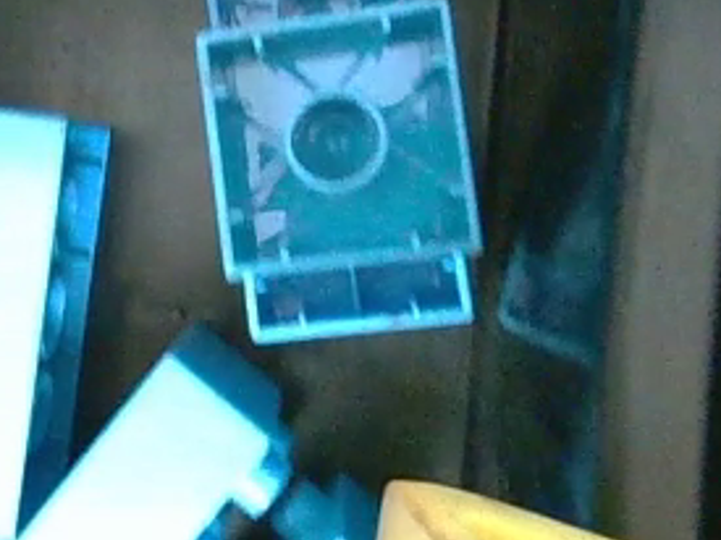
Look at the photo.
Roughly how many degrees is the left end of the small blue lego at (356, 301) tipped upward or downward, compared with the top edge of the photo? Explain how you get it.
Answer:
Ends: left (247, 314); right (470, 287)
Result: 7 degrees down
